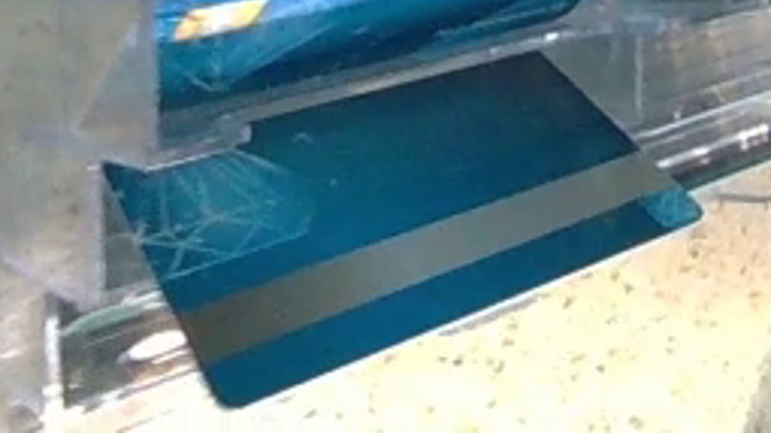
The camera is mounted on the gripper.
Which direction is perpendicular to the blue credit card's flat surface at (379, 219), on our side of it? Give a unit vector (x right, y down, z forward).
(0.17, -0.70, -0.69)
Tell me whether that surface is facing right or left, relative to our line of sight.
Right.
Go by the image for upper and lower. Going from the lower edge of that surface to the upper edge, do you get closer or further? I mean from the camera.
Further.
